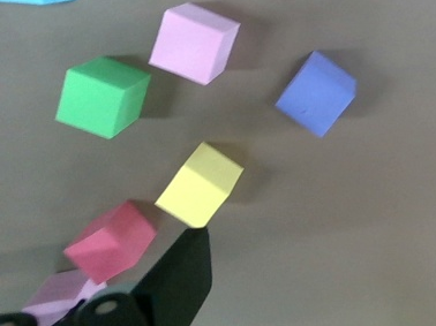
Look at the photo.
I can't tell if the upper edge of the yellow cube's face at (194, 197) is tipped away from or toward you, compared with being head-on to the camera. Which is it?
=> toward
